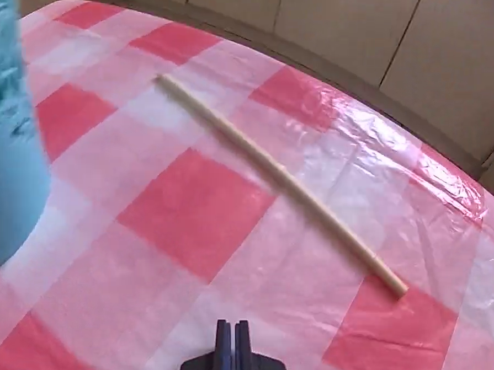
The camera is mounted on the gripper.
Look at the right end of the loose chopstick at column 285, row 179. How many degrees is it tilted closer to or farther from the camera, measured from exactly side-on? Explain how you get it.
Ends: right column 404, row 294; left column 157, row 76
Axis, left to right (right, down, forward): x=0.68, y=0.63, z=-0.37
Result: Closer to the camera by 23 deg.
